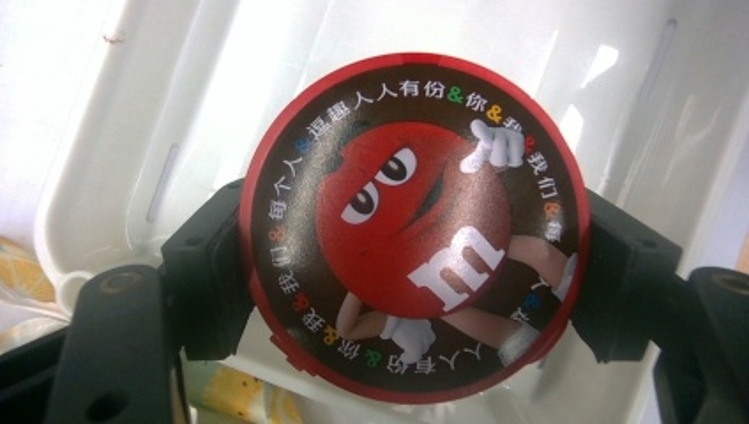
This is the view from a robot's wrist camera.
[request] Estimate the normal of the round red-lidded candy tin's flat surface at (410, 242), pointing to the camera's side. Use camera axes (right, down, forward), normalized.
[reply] [-0.01, 0.08, -1.00]
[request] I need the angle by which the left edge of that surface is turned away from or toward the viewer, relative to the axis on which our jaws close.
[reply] Away from the viewer by 1 deg
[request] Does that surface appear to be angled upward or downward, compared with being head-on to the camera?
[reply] Downward
